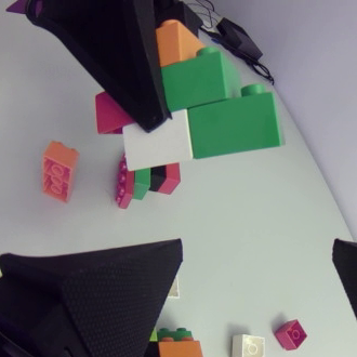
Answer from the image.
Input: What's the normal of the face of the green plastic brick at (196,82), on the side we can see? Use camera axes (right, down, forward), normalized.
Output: (-0.45, 0.17, -0.88)
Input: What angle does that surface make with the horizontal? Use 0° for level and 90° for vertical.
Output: 71°
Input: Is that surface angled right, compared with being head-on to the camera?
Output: nope
